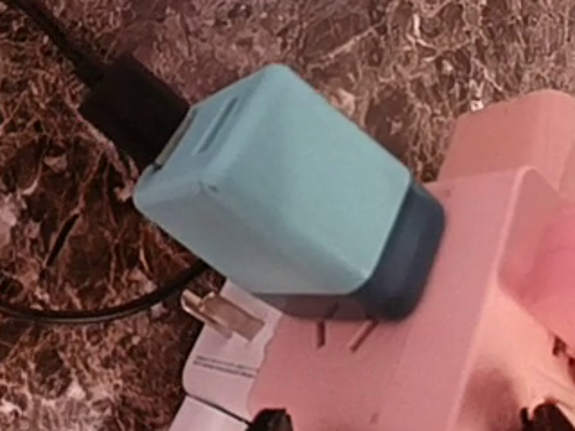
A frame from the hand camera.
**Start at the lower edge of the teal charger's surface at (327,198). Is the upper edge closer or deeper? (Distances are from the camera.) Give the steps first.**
Normal (right, down, forward): (0.49, -0.11, -0.87)
Result: deeper

